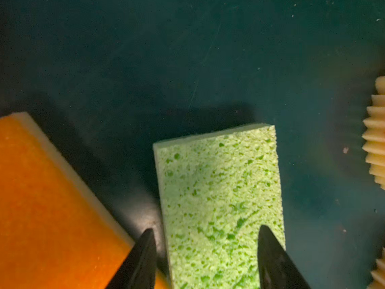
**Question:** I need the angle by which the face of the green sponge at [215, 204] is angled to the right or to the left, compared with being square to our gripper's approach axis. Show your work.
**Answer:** Normal (right, down, forward): (0.29, 0.17, -0.94)
Fingers: (0.03, -0.58, 0.82)
Result: 21 degrees right

